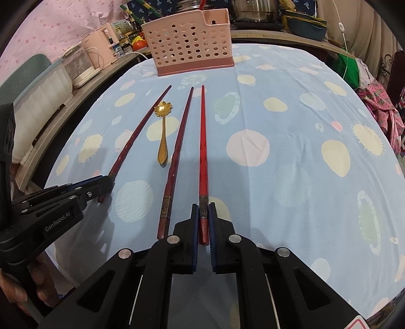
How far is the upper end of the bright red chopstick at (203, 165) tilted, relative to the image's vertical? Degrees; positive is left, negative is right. 0
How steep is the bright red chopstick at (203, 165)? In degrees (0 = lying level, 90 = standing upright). 1°
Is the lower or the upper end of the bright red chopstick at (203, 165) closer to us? lower
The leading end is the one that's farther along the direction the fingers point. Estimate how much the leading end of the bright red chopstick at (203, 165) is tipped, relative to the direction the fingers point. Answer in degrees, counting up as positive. 42
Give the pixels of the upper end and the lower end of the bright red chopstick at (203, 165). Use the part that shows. (203, 85) and (203, 245)
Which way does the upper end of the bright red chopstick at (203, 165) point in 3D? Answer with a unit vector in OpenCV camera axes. (0.00, -0.81, 0.58)
